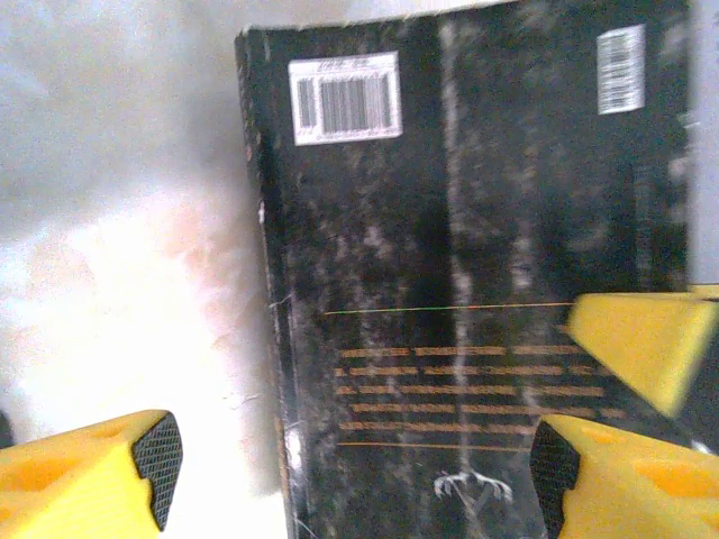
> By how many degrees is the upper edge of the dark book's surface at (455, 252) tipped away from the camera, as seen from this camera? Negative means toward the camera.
-4
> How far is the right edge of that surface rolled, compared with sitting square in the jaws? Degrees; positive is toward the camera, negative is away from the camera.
10
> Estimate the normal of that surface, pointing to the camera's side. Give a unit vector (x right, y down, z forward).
(-0.16, 0.11, -0.98)
